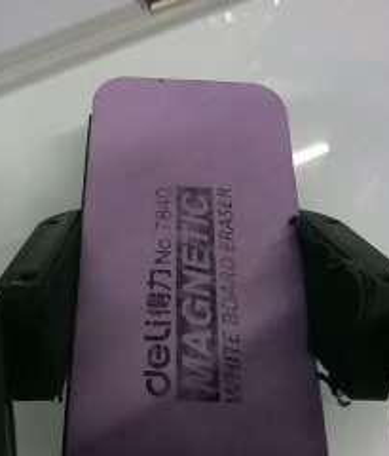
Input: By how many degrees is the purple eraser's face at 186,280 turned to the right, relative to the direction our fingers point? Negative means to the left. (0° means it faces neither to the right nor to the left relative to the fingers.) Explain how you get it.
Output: Normal (right, down, forward): [0.15, -0.36, -0.92]
Fingers: [-0.11, -0.30, 0.95]
Result: 3
